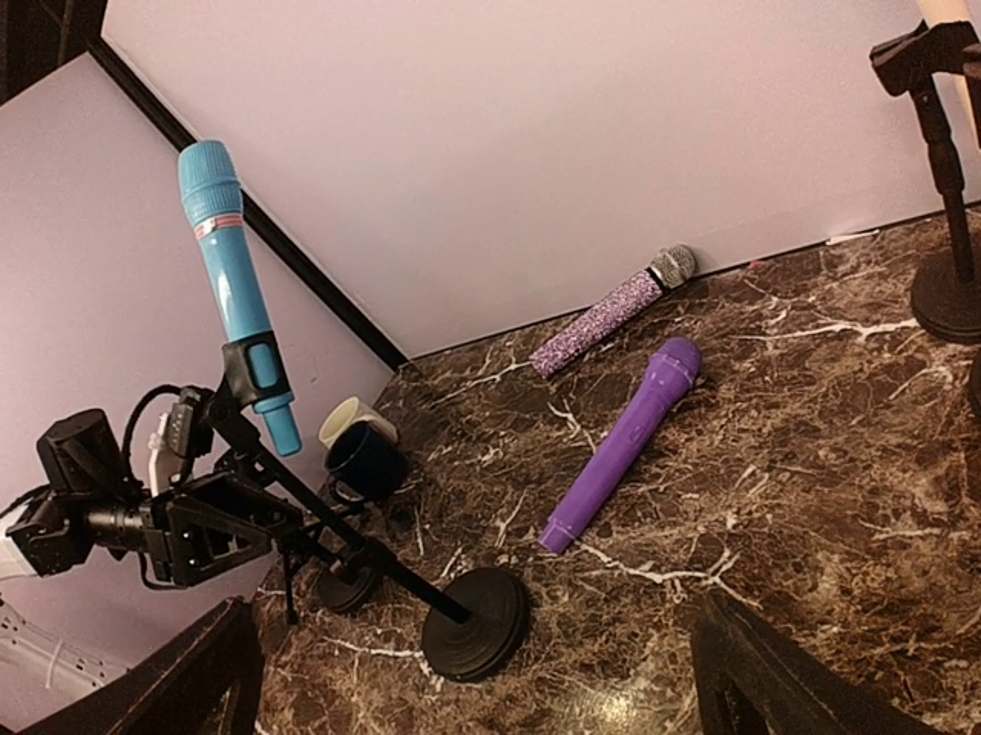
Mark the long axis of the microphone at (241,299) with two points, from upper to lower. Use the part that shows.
(199,142) and (295,453)
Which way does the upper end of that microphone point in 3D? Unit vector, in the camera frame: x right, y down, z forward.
x=-0.28, y=-0.94, z=-0.19
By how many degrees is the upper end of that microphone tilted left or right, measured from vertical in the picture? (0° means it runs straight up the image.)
left by 17°
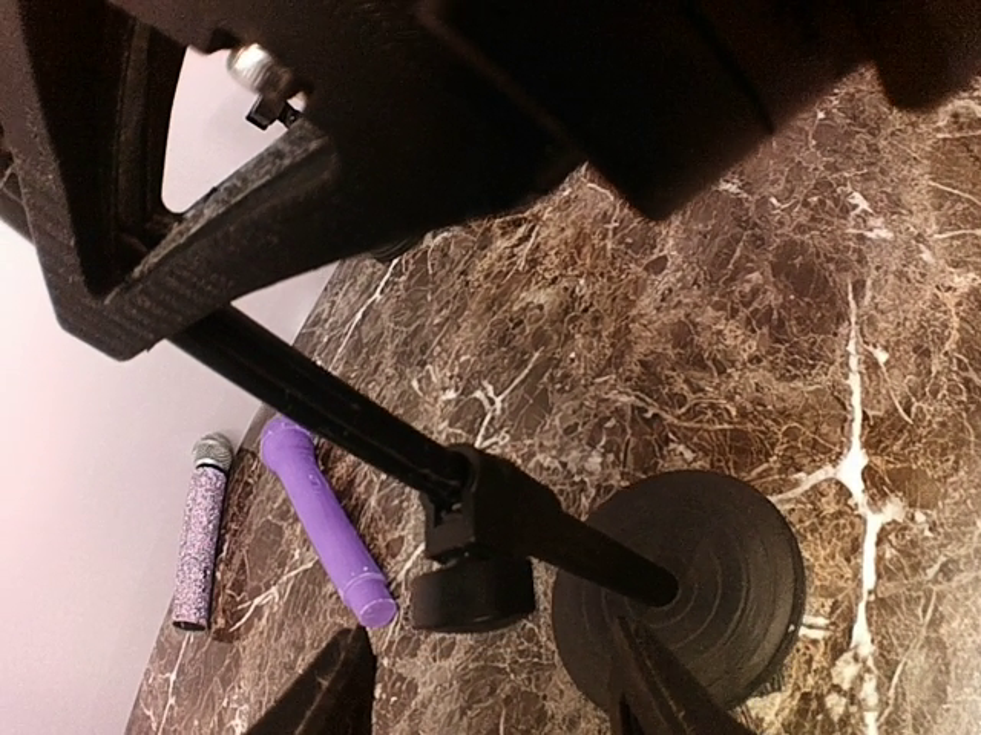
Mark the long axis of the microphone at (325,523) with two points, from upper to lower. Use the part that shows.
(273,418) and (384,625)
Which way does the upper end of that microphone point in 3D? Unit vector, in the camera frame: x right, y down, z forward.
x=-0.55, y=-0.39, z=0.73
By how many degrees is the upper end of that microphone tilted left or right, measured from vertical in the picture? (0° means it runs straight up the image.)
left by 28°
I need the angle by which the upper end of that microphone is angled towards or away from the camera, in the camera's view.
away by 49°
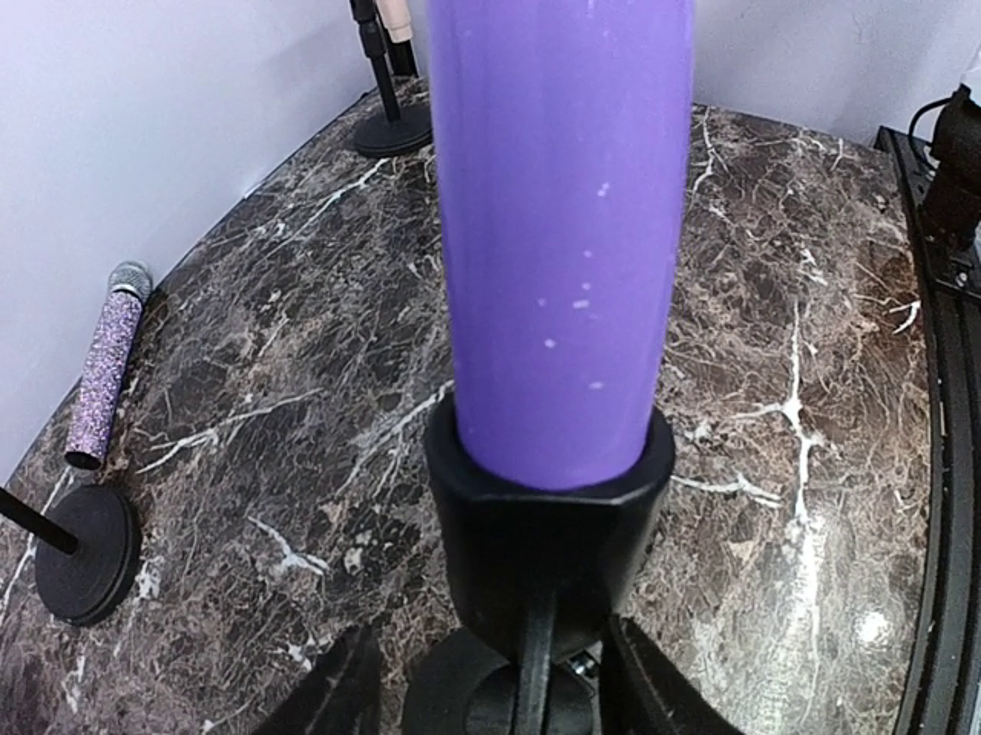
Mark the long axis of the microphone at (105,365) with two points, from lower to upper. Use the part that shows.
(82,469) and (137,263)
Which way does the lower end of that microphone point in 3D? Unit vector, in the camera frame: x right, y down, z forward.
x=0.22, y=0.77, z=-0.59
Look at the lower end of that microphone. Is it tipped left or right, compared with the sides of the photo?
left
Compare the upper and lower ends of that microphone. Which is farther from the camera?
upper
